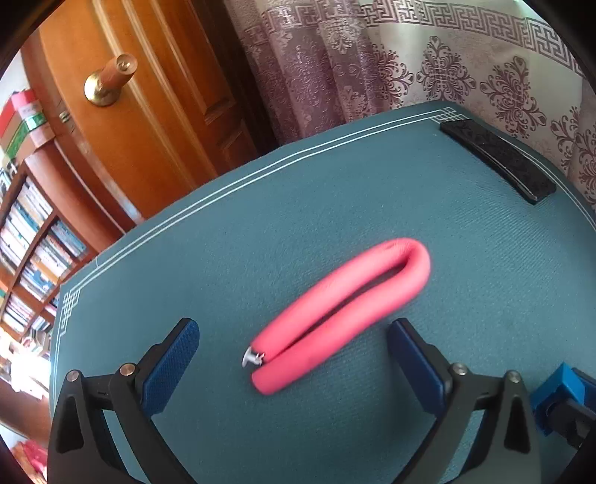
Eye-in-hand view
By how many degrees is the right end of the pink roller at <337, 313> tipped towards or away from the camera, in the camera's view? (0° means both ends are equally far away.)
Away from the camera by 8 deg.
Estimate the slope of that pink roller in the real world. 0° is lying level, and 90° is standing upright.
2 deg.
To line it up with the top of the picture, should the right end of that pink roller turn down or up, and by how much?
Turn it down by 37 deg.
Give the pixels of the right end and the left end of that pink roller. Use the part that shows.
<421, 242> and <246, 374>
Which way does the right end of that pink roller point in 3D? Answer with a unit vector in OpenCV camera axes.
x=0.81, y=-0.56, z=0.15
